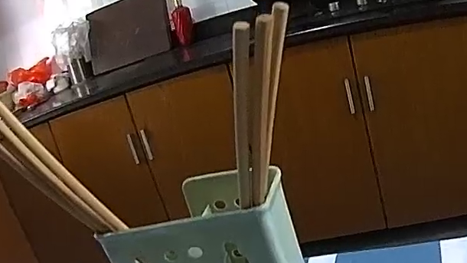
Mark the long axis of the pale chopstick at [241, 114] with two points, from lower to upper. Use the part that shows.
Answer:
[245, 208] and [241, 21]
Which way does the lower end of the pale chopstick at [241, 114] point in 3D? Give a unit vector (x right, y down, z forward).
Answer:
[0.04, 0.75, 0.66]
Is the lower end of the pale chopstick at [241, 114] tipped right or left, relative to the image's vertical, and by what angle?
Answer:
1° right
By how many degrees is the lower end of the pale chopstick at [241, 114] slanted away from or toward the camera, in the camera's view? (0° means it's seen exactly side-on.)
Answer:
41° away from the camera
